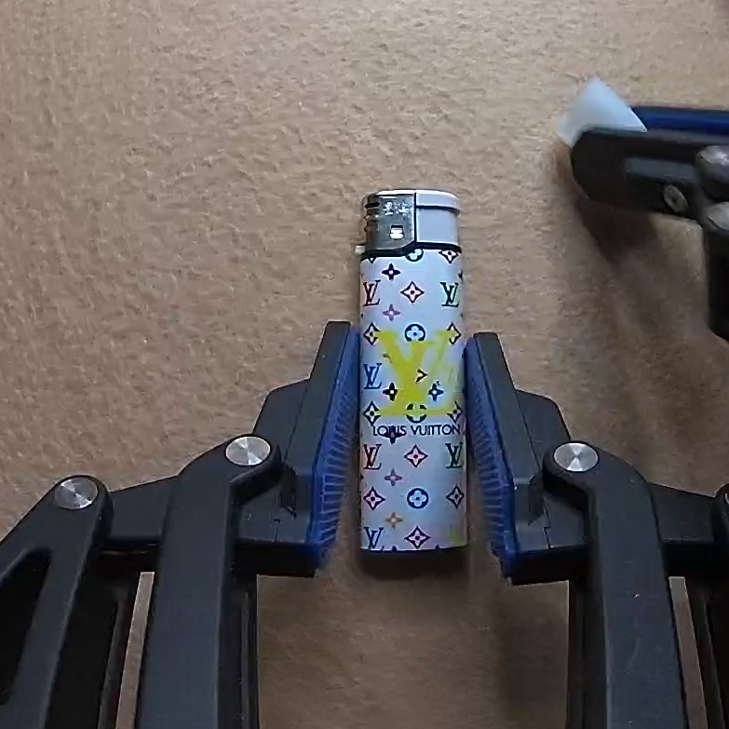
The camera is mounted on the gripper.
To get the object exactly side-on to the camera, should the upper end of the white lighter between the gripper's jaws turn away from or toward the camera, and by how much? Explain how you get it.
Ends: upper (x=416, y=189); lower (x=409, y=556)
Axis, lower to upper (right, down, forward): x=0.04, y=-1.00, z=0.09
Result: Turn it 5 deg toward the camera.
